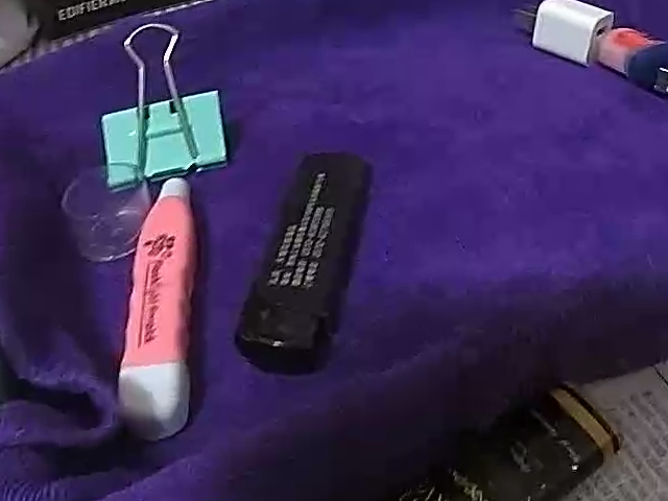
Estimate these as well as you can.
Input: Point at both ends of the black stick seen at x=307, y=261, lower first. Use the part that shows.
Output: x=274, y=373 and x=344, y=152
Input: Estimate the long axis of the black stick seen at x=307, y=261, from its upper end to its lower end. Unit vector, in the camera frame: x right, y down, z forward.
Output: x=-0.19, y=0.68, z=-0.71
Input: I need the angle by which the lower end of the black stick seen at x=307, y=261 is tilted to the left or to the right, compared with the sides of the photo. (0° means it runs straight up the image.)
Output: left by 17°
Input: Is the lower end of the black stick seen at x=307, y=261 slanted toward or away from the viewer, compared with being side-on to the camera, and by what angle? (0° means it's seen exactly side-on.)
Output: toward by 46°
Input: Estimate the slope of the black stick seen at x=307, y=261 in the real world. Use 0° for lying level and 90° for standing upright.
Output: 3°
